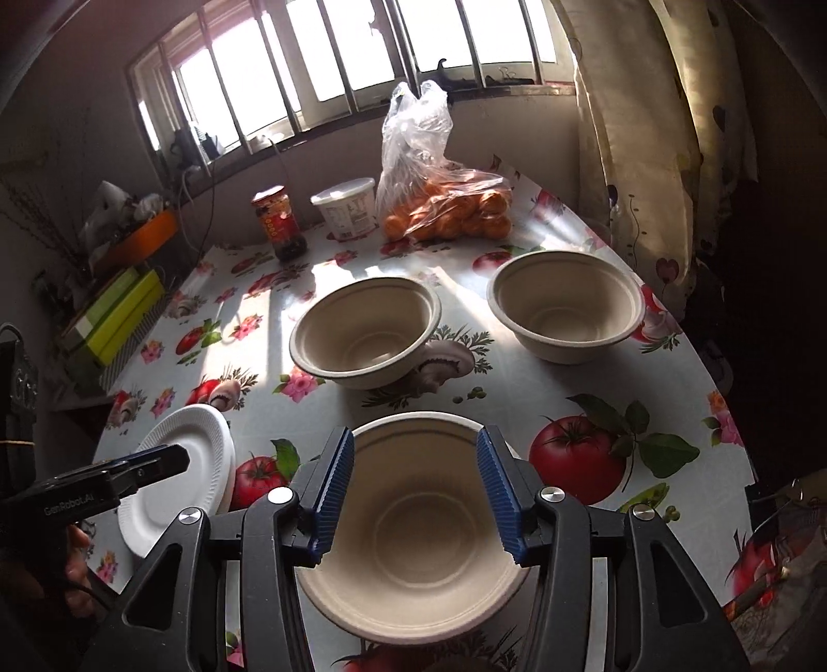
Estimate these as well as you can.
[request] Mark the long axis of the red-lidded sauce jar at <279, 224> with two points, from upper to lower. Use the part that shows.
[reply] <265, 189> and <294, 258>
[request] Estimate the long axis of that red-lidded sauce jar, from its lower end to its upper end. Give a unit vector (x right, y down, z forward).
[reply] [-0.21, -0.74, -0.63]
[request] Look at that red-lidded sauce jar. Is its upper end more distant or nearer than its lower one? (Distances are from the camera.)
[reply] Nearer.
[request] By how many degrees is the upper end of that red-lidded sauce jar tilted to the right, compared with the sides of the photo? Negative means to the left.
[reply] -23
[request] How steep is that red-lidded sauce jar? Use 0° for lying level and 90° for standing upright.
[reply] 89°.
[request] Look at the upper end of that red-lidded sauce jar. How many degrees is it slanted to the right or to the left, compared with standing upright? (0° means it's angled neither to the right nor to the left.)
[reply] To the right by 1°.
